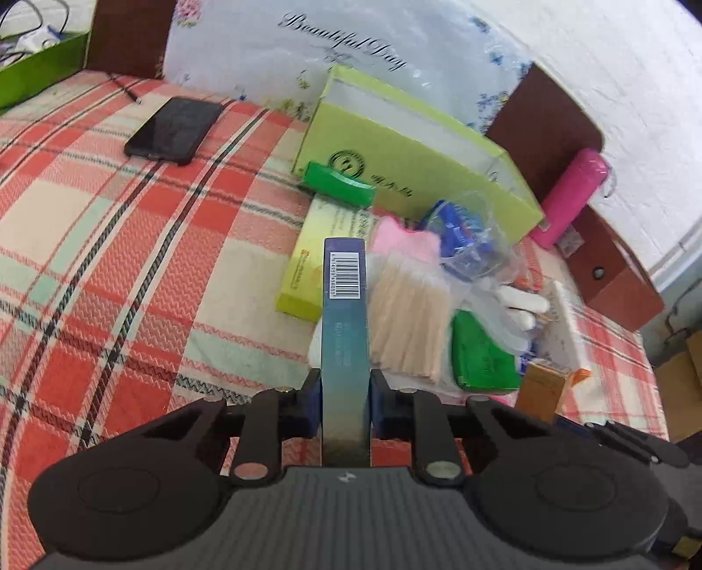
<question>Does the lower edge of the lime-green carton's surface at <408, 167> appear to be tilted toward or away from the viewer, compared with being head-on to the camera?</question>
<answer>away</answer>
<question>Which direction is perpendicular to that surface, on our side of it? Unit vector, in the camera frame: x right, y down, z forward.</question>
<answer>x=-0.06, y=0.79, z=-0.61</answer>
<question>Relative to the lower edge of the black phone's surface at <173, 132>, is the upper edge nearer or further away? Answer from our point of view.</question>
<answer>further away</answer>
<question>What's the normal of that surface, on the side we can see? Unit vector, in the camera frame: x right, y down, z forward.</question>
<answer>x=0.41, y=-0.57, z=-0.71</answer>
